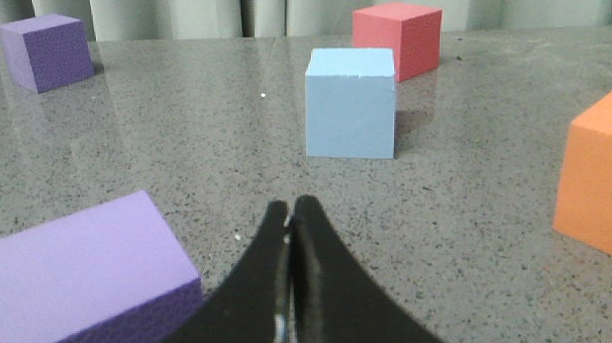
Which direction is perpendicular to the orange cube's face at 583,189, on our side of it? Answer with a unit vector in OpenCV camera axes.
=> (-0.75, 0.35, -0.56)
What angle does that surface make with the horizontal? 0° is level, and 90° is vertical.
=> 89 deg
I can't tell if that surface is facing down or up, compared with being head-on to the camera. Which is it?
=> Down
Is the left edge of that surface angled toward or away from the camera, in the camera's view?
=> Away
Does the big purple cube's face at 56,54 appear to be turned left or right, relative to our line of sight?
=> Right
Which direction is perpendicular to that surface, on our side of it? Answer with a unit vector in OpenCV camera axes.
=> (0.79, 0.27, -0.55)
